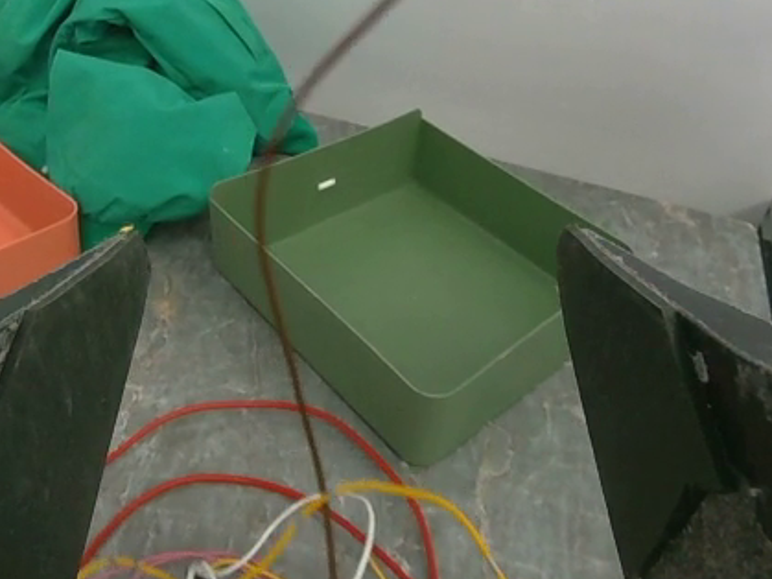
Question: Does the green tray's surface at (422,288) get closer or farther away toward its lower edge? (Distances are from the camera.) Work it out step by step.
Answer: Normal (right, down, forward): (0.09, -0.72, -0.69)
Result: Closer.

